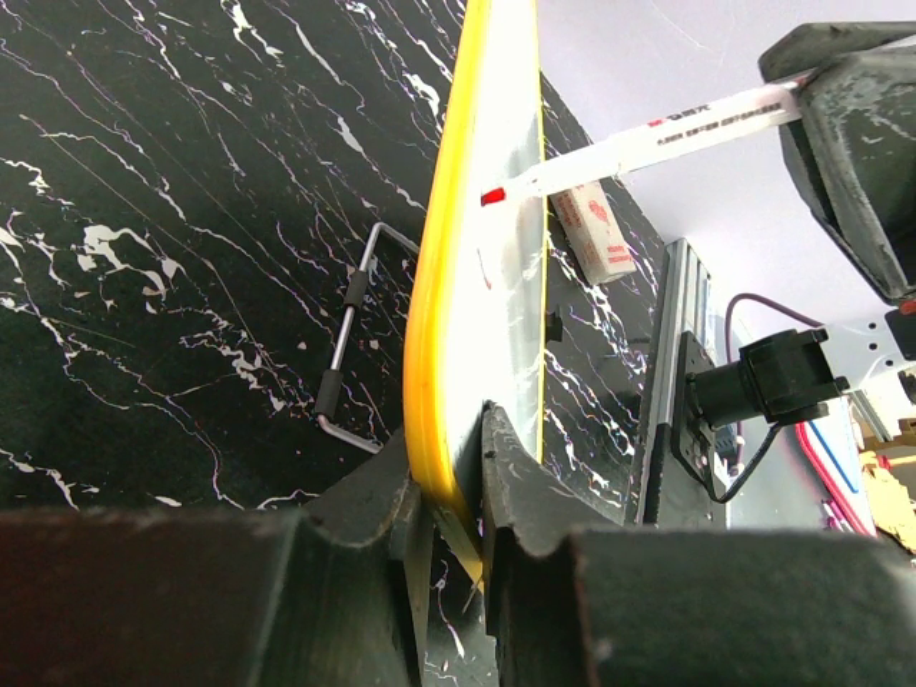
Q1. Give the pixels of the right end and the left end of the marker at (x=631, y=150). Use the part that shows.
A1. (x=816, y=88) and (x=480, y=201)

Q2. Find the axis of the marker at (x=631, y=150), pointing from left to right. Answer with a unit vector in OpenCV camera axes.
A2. x=0.95, y=-0.30, z=-0.10

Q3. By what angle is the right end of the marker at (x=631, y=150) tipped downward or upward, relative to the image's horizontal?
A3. Up by 19°.

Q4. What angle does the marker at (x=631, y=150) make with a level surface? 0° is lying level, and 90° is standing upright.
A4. 55°.

